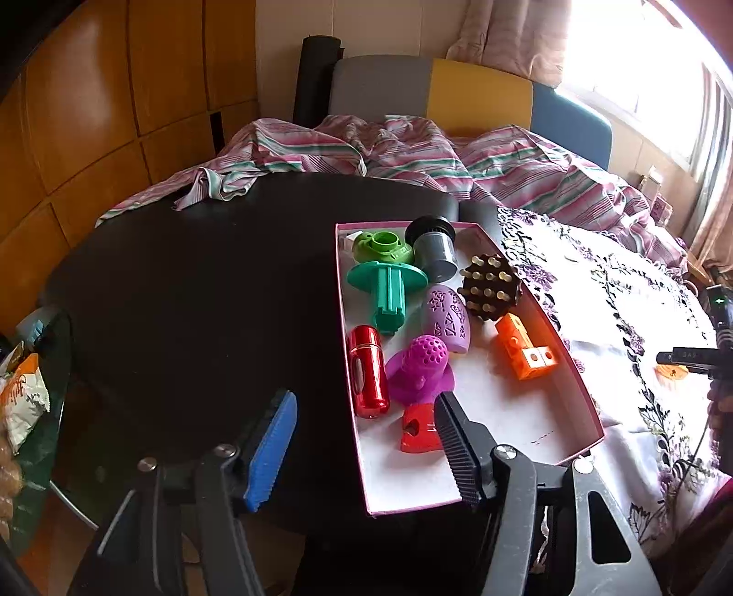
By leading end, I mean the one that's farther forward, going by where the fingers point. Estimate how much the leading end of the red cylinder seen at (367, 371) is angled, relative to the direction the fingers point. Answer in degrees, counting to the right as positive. -8
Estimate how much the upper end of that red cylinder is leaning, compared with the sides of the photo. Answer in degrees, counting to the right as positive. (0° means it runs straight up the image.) -8
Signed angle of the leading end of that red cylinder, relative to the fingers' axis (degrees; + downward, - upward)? -35
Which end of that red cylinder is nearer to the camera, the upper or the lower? the lower end
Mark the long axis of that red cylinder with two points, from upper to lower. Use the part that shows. (360, 325) and (373, 418)
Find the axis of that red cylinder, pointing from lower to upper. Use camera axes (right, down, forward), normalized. [-0.12, -0.72, 0.69]
